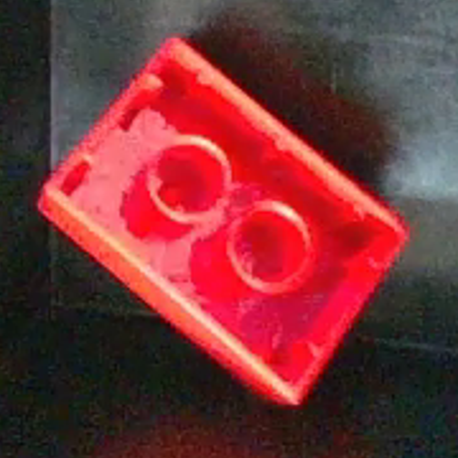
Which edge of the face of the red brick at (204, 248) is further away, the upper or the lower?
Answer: The lower edge.
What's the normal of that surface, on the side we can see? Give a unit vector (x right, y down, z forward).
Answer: x=0.05, y=0.17, z=-0.98
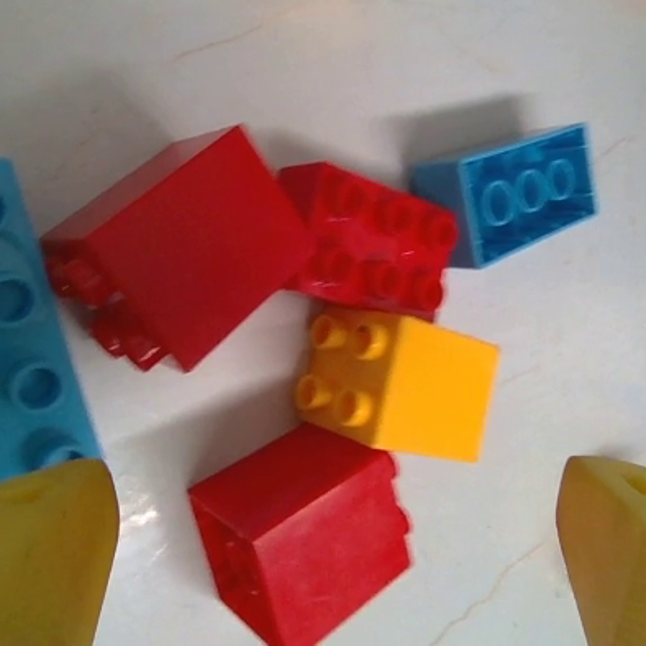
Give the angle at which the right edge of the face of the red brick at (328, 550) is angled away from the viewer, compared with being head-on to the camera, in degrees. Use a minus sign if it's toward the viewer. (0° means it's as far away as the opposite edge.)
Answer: 40
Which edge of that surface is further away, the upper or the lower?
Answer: The lower edge.
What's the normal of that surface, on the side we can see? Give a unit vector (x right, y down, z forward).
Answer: x=0.59, y=0.09, z=-0.80
